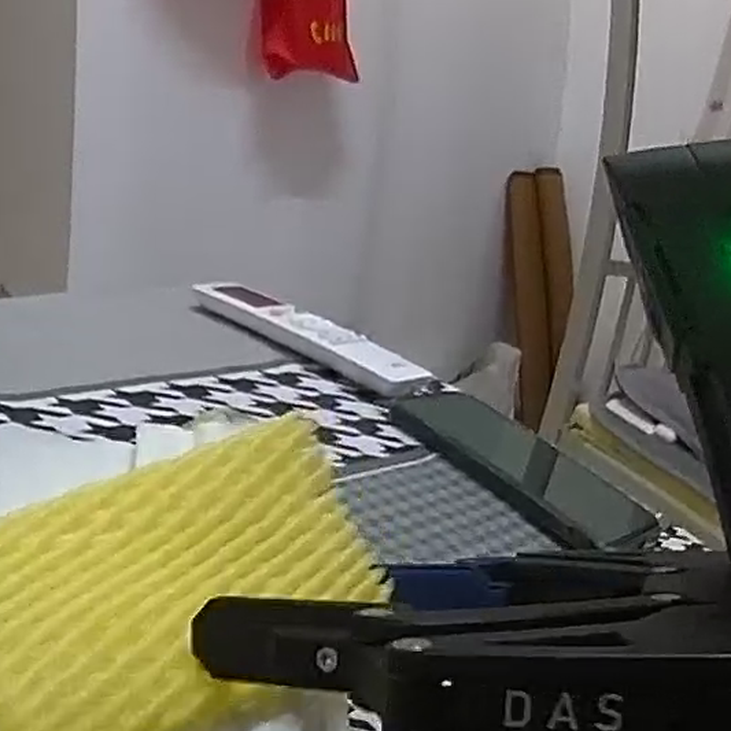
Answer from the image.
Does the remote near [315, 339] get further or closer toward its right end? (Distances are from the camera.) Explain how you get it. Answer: Ends: right [433, 396]; left [195, 287]
Axis, left to right (right, down, forward): [0.79, 0.35, -0.51]
Result: Closer.
